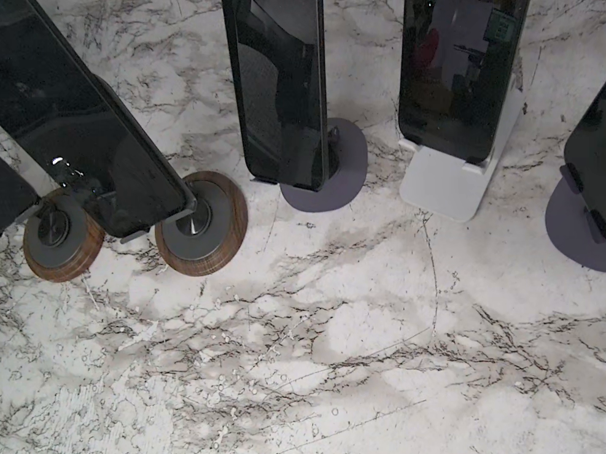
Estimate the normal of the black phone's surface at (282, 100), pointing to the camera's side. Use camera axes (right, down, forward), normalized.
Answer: (-0.54, 0.35, -0.76)
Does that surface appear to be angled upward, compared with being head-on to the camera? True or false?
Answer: False.
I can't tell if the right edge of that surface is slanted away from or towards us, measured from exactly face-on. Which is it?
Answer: Towards us.
